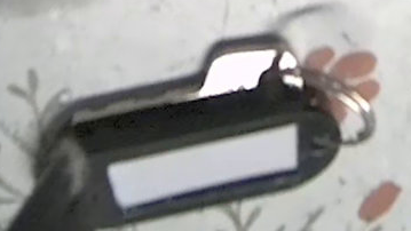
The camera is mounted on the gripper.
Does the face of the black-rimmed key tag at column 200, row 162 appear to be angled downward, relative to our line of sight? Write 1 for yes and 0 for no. 1
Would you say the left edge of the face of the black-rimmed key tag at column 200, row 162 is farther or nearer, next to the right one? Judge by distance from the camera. nearer
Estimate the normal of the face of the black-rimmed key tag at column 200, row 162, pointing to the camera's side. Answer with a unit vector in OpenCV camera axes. x=0.16, y=0.76, z=-0.63
